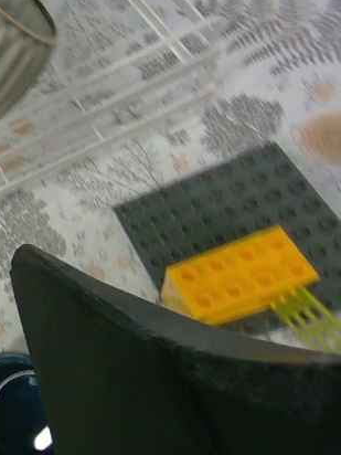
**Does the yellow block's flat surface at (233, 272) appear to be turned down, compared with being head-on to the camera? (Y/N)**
N

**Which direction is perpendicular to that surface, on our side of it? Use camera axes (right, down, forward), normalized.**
[0.04, -0.31, -0.95]

